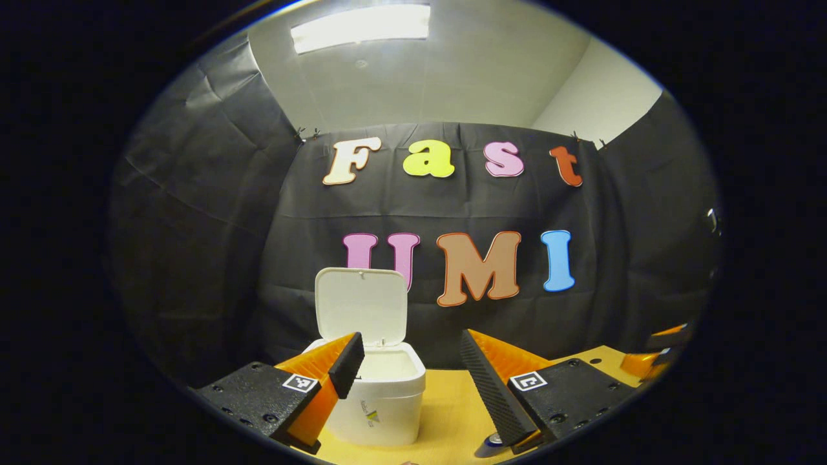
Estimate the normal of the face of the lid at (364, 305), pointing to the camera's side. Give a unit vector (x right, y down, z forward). x=0.23, y=-0.09, z=-0.97
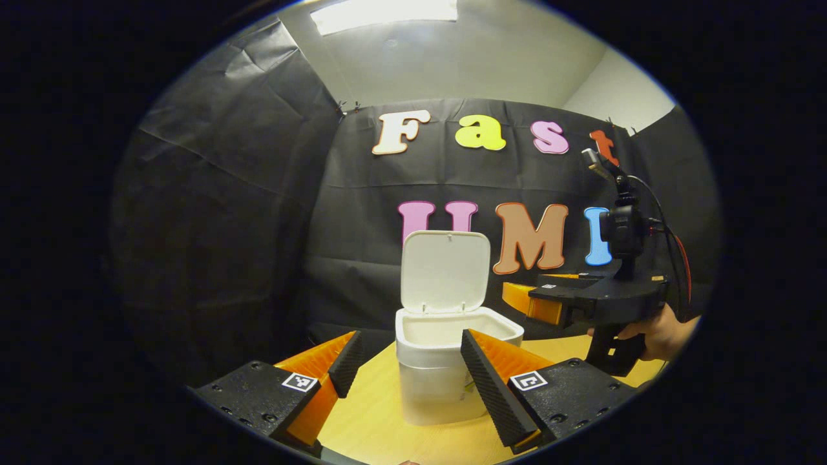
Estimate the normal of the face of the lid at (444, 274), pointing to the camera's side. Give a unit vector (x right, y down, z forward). x=0.12, y=0.05, z=-0.99
